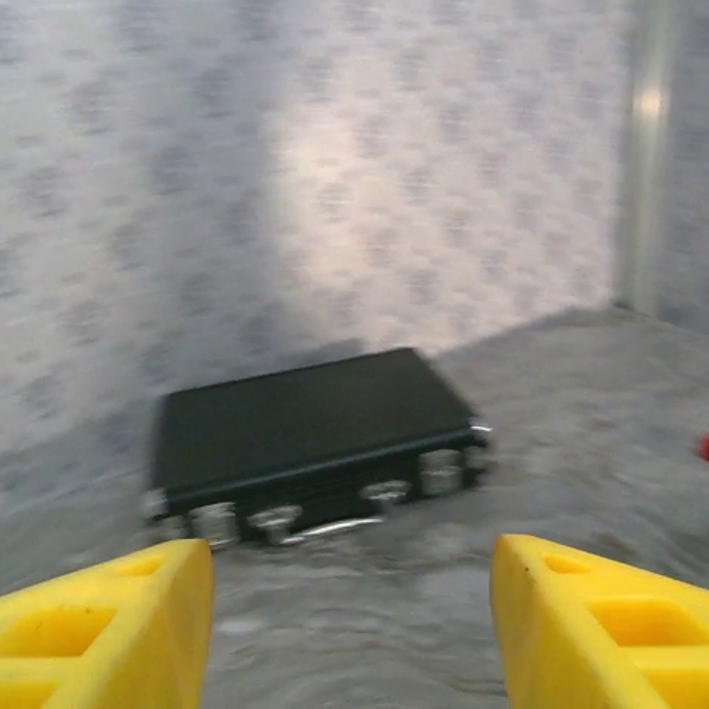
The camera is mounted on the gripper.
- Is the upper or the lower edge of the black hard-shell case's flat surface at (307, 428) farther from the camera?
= Upper.
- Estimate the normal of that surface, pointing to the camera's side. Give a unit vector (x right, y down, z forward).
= (-0.10, -0.90, -0.43)
